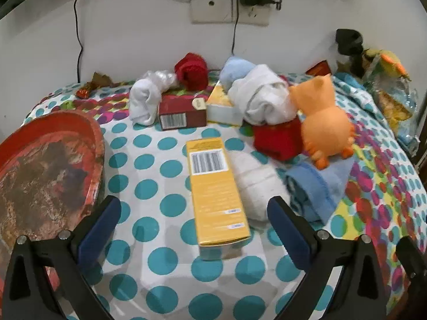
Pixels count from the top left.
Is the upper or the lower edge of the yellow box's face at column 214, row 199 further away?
upper
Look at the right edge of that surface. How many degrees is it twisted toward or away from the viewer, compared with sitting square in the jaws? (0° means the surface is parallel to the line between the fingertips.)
6° toward
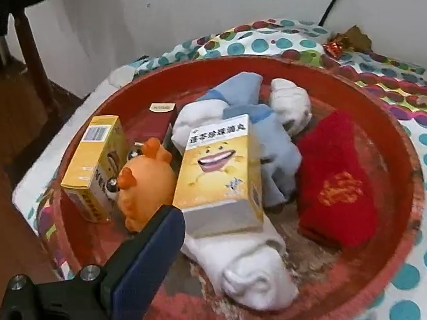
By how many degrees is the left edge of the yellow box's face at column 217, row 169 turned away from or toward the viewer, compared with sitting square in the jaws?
11° away
